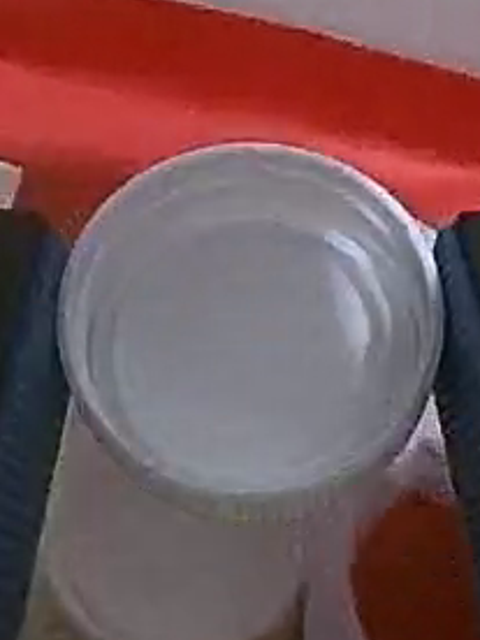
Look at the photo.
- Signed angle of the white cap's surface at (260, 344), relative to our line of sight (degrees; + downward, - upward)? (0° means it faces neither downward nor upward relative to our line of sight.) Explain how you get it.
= Normal (right, down, forward): x=-0.05, y=-0.35, z=-0.94
Result: -19
